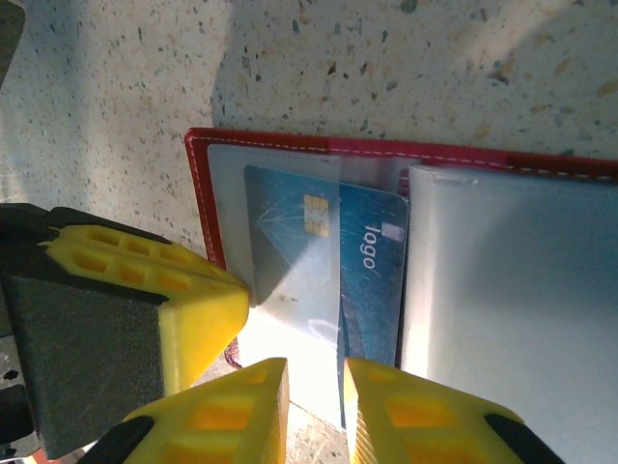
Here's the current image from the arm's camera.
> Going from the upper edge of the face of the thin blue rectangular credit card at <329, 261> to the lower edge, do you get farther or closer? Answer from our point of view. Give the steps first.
Normal (right, down, forward): [-0.61, 0.31, -0.73]
Result: Farther.
